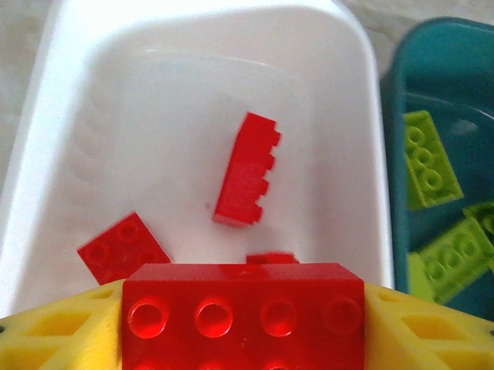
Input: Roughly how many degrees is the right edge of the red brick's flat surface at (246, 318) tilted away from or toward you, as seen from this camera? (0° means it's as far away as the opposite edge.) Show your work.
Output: Normal (right, down, forward): x=0.07, y=-0.14, z=-0.99
Result: 4 degrees away
